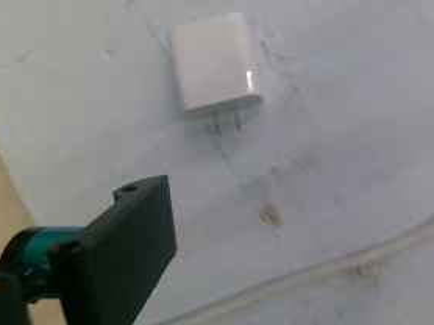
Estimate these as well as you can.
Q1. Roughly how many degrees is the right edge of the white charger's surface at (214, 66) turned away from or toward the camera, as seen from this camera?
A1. Toward the camera by 16°

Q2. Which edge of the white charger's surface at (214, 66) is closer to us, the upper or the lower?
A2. The lower edge

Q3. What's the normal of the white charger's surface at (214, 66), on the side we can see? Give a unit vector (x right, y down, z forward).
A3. [-0.27, -0.09, -0.96]

